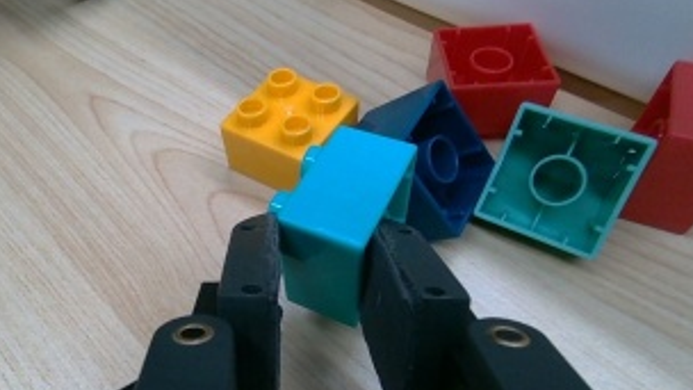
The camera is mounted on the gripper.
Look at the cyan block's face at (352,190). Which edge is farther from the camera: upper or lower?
Upper.
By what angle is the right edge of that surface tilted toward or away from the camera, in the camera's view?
Toward by 1 deg.
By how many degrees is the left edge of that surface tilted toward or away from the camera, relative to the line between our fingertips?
Away by 8 deg.
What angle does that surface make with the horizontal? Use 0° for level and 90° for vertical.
2 deg.
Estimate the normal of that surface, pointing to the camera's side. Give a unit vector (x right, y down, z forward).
x=-0.02, y=-0.64, z=-0.77
